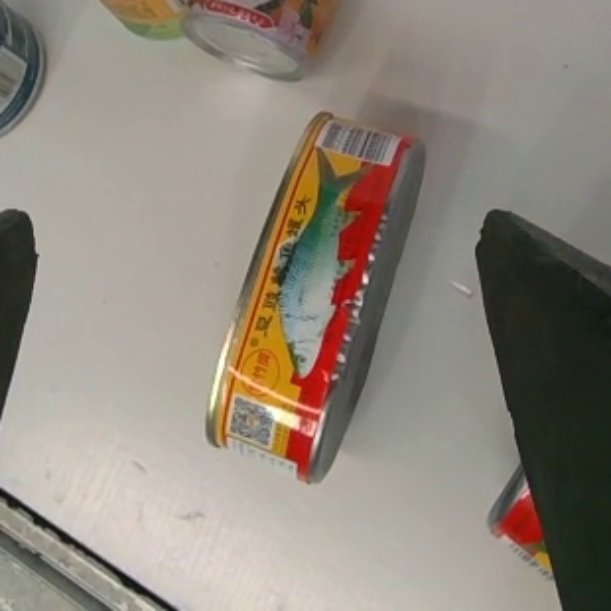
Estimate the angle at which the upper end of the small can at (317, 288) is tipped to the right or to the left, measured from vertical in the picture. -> right by 17 degrees
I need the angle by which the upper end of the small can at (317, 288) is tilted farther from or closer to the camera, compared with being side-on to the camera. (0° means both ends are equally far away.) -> 0 degrees
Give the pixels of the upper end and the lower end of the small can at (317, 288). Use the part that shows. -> (368, 123) and (262, 465)
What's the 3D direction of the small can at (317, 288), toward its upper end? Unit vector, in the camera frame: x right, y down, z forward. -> [0.31, -0.95, -0.02]
